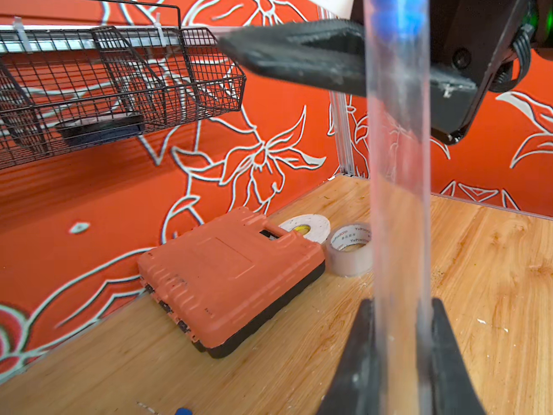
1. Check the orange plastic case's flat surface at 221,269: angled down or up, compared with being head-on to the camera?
up
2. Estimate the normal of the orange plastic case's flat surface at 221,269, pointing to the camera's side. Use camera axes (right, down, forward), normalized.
(-0.21, -0.87, -0.45)
